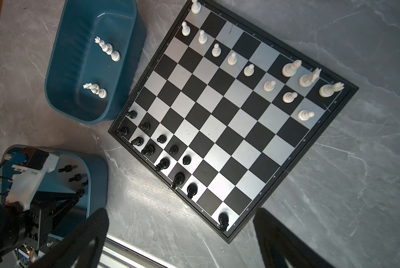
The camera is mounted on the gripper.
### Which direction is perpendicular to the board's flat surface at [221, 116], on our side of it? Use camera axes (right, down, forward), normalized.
x=-0.10, y=0.03, z=-0.99

